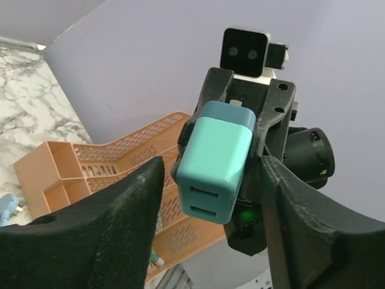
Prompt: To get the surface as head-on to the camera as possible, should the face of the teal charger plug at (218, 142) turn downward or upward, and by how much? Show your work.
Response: Normal (right, down, forward): (0.01, -0.57, -0.82)
Result: turn it 35 deg downward

